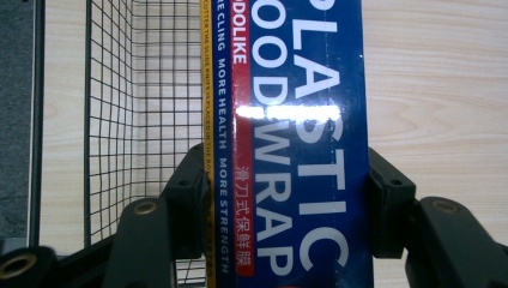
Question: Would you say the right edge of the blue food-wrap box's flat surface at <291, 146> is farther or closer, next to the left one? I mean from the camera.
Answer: Farther

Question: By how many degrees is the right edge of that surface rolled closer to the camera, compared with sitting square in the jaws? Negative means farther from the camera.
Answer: -8

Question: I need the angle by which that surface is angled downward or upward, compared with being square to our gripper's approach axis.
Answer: Up by 22 degrees

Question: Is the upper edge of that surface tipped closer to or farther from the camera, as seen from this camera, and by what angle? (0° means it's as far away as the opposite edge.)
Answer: Farther by 4 degrees

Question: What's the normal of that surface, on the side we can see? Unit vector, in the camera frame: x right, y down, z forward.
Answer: [0.14, -0.08, -0.99]

